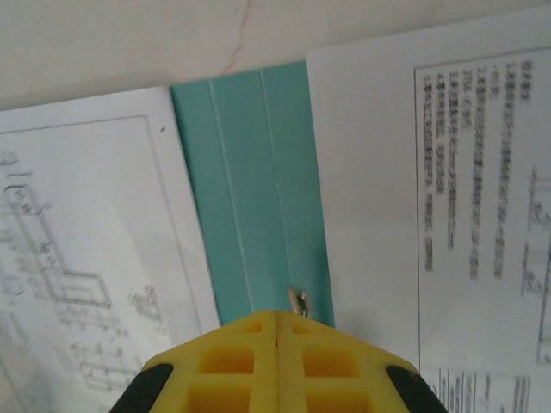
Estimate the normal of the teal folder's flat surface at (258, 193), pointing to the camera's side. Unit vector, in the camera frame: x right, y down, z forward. [-0.34, 0.34, -0.87]
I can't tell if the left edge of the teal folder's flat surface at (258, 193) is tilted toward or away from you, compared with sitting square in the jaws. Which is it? away
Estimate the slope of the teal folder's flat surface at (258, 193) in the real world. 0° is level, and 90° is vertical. 0 degrees
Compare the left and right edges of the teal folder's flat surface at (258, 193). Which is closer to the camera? right
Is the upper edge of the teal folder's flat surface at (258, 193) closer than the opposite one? yes
